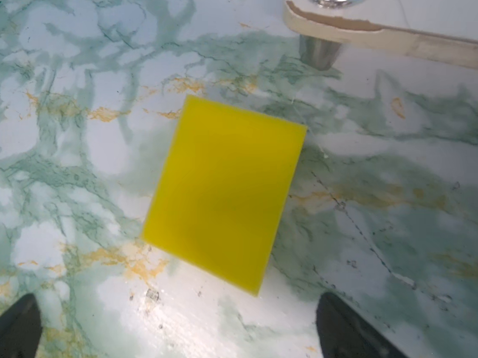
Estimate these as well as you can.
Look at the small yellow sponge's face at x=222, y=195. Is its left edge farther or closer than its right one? farther
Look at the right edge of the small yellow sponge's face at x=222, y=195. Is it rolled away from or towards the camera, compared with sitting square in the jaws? towards the camera
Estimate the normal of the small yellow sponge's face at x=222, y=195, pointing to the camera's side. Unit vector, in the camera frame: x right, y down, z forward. x=-0.10, y=-0.09, z=-0.99
